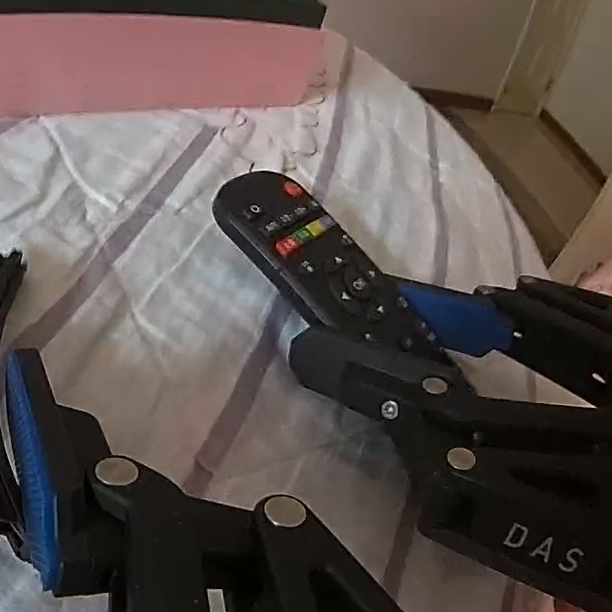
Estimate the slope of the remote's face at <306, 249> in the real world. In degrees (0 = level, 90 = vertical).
1°
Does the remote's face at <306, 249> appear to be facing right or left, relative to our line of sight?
right
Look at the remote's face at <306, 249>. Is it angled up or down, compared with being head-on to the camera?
up
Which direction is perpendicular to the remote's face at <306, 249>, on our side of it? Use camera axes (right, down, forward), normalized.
[0.47, -0.60, -0.64]
